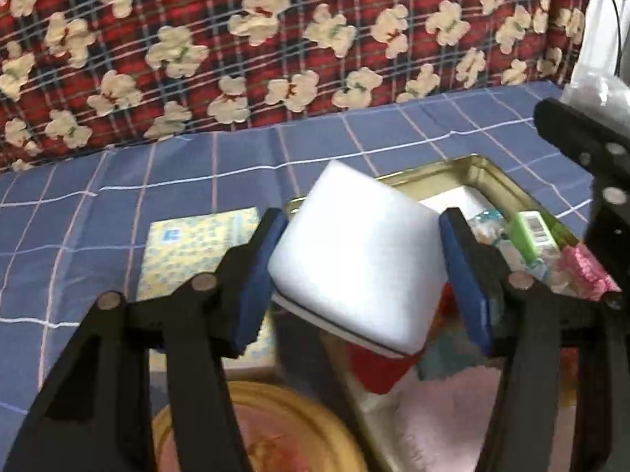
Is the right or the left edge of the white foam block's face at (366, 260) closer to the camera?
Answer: the left edge
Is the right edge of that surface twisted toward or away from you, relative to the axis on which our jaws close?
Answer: away from me
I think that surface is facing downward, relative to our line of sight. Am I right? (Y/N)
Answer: N
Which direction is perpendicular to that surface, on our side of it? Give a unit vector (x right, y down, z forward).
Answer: [0.17, -0.32, -0.93]
